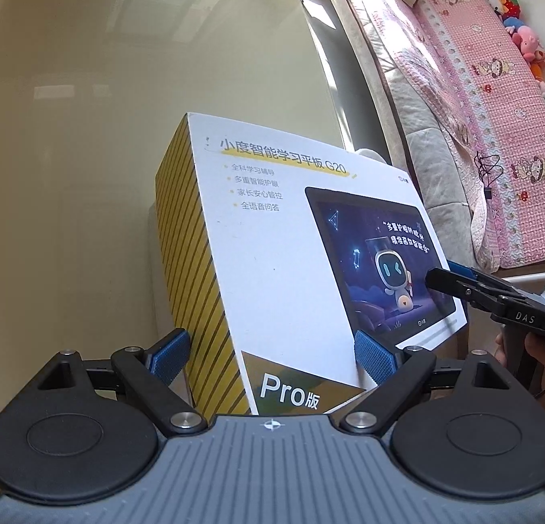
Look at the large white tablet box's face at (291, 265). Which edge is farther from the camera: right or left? Right
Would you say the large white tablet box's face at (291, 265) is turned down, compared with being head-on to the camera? No
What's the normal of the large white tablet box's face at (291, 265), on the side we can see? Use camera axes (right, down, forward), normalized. (0.48, -0.39, -0.79)
